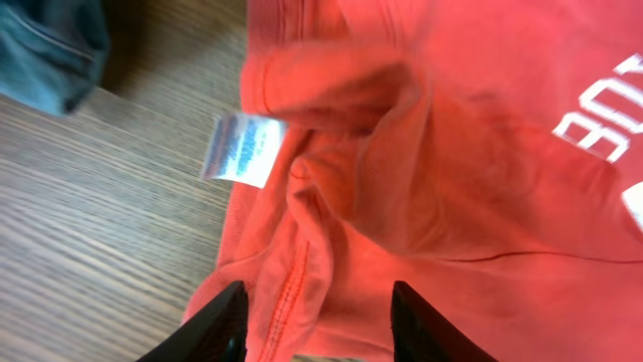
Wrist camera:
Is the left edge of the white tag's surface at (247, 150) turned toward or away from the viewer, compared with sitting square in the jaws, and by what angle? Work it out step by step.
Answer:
Normal (right, down, forward): (0.05, 0.26, -0.97)
Line between the fingertips: (1.00, 0.01, 0.00)
Result: 3° toward the viewer
